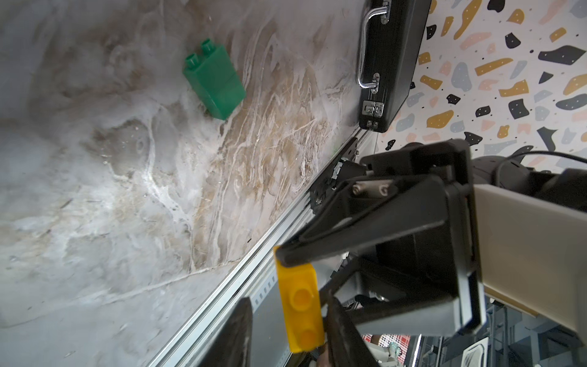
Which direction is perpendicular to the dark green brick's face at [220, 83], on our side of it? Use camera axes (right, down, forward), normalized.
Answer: [0.79, 0.31, -0.53]
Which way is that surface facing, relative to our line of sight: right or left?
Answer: Right
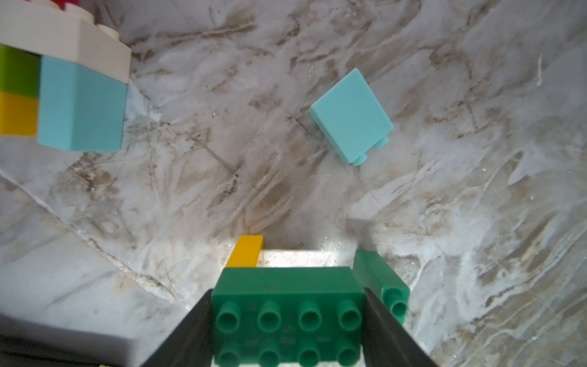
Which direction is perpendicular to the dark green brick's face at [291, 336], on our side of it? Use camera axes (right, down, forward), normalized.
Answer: [0.11, 0.09, -0.99]
